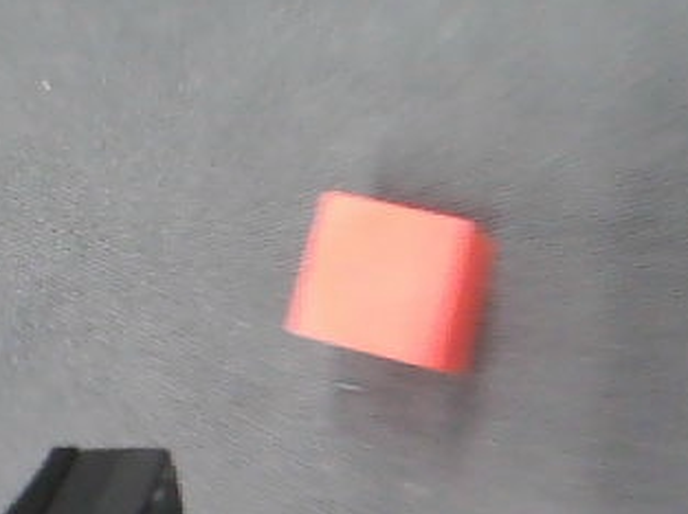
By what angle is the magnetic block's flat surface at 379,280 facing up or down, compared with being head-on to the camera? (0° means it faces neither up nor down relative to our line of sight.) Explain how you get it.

Normal (right, down, forward): x=-0.33, y=-0.21, z=-0.92
Result: 11° up

